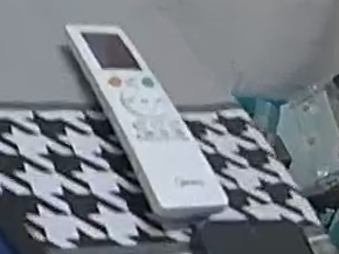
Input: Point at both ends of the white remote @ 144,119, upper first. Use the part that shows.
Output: 79,15 and 203,226
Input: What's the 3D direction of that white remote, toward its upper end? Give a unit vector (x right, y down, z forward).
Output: x=-0.43, y=-0.61, z=0.67
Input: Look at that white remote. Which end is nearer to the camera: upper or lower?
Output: The lower end
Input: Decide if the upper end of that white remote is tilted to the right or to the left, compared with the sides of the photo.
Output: Left
